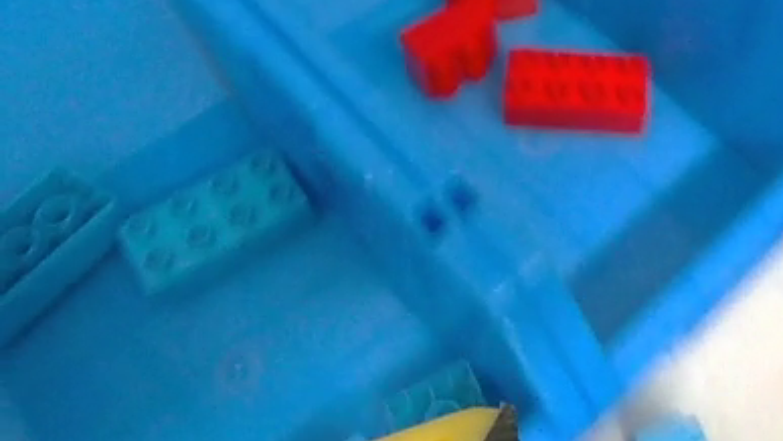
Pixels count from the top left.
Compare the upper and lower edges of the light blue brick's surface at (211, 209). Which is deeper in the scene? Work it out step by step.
Normal (right, down, forward): (-0.14, -0.40, -0.91)
Result: Upper
